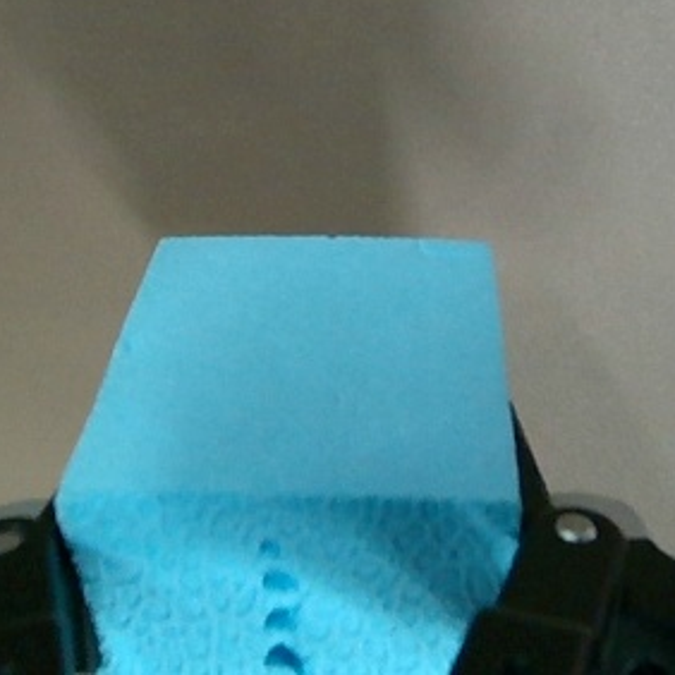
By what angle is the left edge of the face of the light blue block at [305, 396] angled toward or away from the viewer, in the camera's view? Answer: Away by 4°
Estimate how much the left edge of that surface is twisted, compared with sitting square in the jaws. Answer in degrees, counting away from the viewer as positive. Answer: 0
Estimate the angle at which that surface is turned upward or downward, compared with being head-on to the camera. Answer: Up by 49°
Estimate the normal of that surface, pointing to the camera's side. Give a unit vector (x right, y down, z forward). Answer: (-0.02, -0.79, -0.61)
